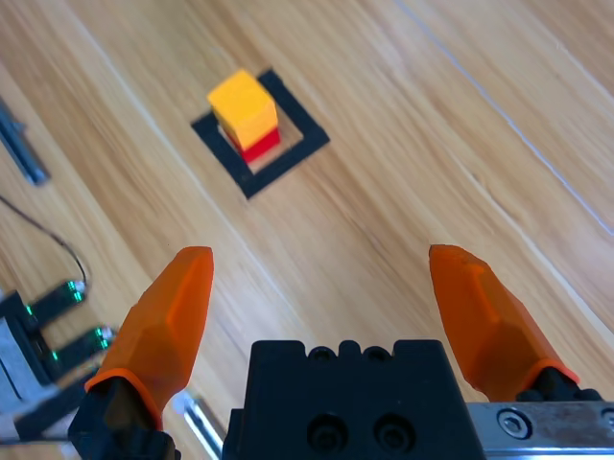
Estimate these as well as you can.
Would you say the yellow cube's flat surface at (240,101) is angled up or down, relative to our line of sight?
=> up
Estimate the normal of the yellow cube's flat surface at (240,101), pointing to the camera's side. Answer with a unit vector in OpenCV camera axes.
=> [-0.03, -0.20, -0.98]
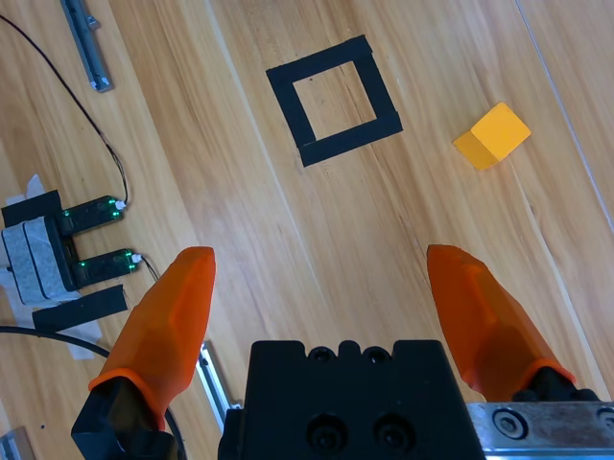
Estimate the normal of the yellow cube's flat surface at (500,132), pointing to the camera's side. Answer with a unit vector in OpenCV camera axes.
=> [0.00, -0.06, -1.00]
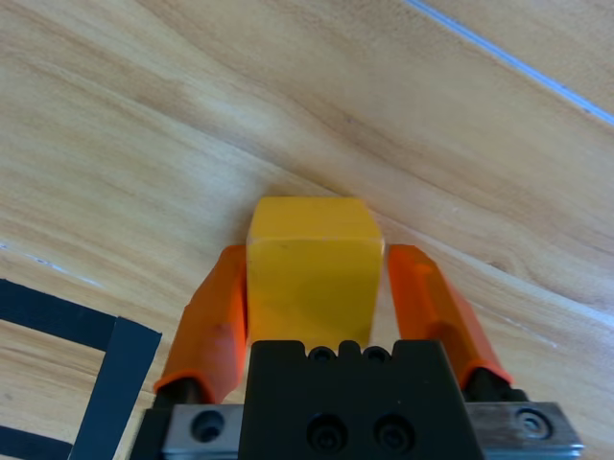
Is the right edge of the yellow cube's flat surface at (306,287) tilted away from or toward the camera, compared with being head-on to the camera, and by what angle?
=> away by 3°
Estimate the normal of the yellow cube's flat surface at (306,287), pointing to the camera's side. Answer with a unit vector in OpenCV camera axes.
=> [0.05, 0.39, -0.92]
